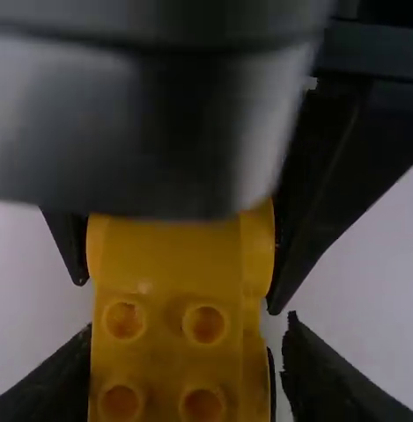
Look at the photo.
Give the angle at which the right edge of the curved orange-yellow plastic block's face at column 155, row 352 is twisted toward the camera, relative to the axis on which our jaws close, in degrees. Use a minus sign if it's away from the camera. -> -1
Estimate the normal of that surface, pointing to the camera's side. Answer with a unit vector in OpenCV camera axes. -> x=0.06, y=-0.15, z=-0.99
